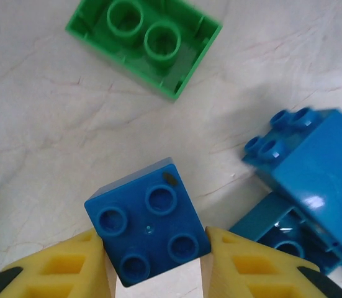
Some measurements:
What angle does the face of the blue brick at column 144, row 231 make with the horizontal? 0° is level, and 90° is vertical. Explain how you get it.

Normal (right, down, forward): [0.01, 0.06, -1.00]
Up: [0.05, 0.09, -0.99]
Result: 3 degrees

